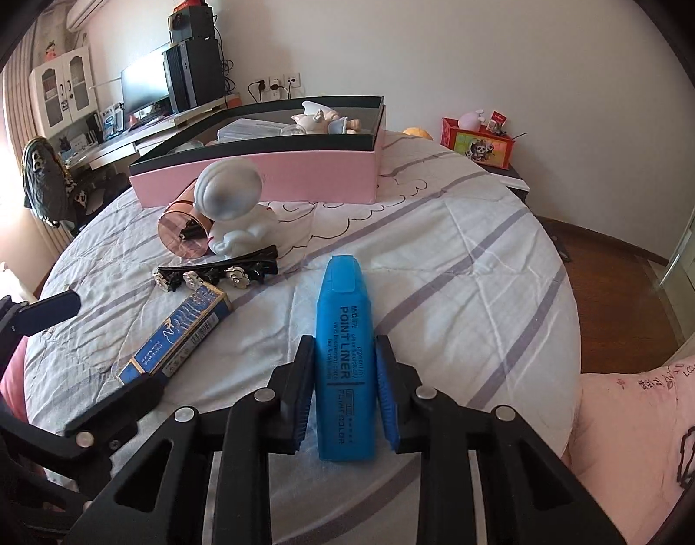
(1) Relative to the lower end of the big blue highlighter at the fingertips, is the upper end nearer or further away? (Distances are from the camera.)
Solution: Further away.
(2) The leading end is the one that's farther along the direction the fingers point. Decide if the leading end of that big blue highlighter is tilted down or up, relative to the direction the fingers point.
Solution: Up.
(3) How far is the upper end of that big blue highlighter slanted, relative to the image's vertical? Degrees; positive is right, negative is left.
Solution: -2
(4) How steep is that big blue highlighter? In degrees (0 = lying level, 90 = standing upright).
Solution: 8°.
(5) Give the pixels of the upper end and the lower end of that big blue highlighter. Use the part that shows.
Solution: [342, 255] and [349, 462]
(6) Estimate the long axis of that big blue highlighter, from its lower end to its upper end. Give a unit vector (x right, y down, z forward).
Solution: (-0.04, -0.79, 0.61)
